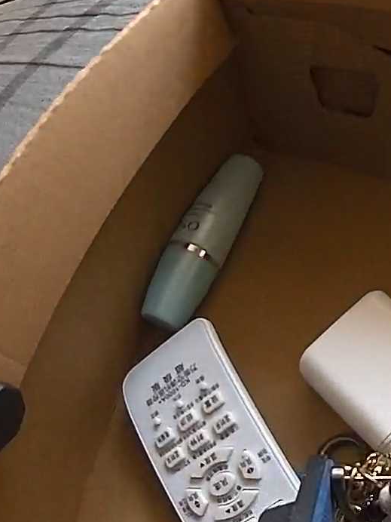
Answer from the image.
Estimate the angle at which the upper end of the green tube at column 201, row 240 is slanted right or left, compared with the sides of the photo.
right by 27 degrees
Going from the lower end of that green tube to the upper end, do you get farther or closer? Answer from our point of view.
farther
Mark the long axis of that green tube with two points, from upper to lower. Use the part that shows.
column 247, row 156 and column 161, row 327
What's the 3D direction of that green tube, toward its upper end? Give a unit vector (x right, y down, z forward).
(0.41, -0.85, 0.31)
